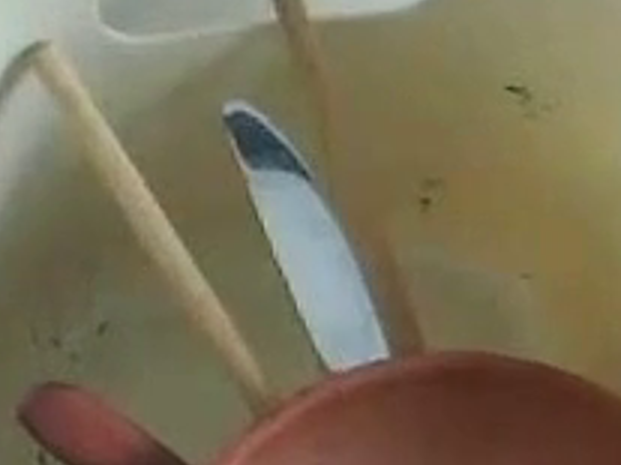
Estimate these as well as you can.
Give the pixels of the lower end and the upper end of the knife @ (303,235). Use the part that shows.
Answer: (361,367) and (241,98)
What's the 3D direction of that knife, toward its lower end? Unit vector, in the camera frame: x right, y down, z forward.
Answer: [0.36, 0.81, -0.46]
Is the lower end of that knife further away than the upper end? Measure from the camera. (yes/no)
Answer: No.
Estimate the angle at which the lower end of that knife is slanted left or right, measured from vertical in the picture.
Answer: Right by 24 deg.
